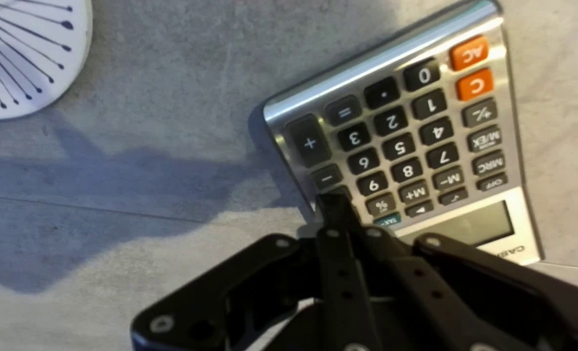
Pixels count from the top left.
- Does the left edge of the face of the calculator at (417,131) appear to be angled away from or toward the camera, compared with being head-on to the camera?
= toward
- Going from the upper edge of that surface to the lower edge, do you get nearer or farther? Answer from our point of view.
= farther
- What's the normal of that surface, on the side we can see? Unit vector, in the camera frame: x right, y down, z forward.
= x=0.08, y=0.52, z=-0.85
